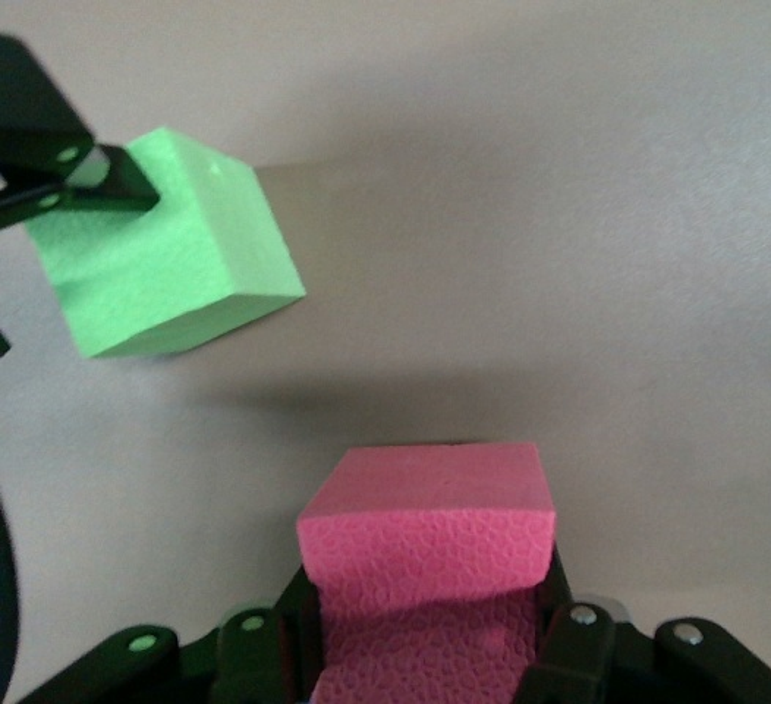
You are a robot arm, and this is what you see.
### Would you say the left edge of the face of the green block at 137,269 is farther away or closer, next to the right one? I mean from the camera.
Farther away

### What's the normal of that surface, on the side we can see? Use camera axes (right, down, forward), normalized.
[-0.28, 0.13, -0.95]

